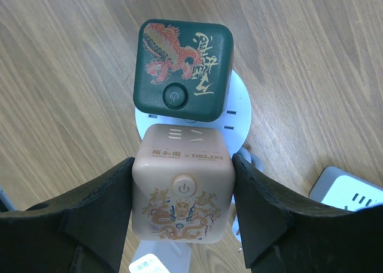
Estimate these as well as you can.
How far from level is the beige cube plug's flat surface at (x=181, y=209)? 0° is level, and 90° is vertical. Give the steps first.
Normal (right, down, forward): (0.03, 0.41, -0.91)
Up: (-0.10, 0.25, -0.96)
Result: 13 degrees.

